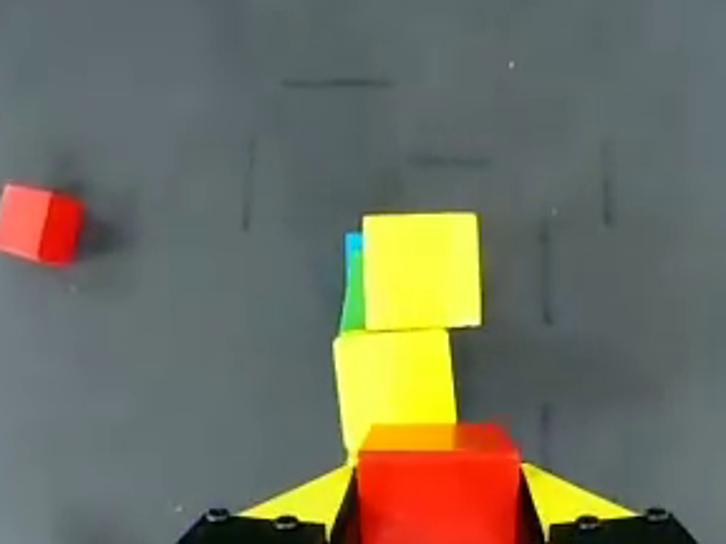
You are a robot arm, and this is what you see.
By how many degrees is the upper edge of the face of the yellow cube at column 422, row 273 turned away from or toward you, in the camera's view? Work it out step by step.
Normal (right, down, forward): x=-0.07, y=-0.04, z=-1.00
Result: Away by 2°.
